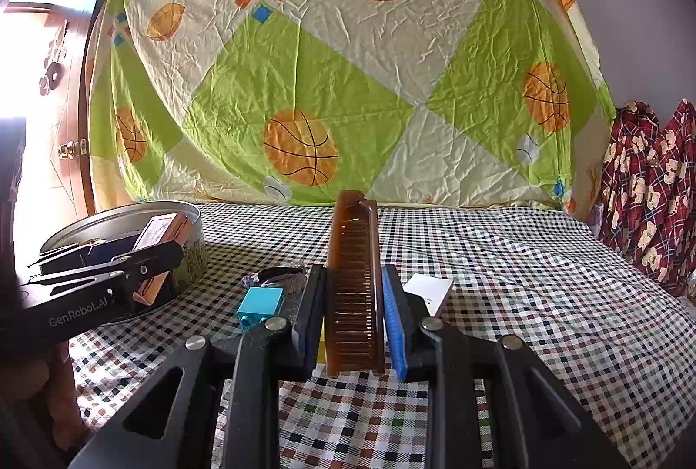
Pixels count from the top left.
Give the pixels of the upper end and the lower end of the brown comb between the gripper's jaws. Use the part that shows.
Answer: (355, 190) and (352, 377)
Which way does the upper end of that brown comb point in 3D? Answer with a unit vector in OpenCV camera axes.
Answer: x=0.02, y=-0.84, z=0.54
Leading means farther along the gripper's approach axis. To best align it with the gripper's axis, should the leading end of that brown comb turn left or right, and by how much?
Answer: turn it 1° left
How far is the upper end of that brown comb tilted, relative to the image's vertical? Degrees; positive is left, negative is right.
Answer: -1
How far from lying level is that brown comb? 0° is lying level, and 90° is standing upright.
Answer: 35°
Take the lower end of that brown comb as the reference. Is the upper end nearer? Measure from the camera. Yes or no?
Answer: no
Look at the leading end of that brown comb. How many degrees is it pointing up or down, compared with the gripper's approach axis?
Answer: 36° up
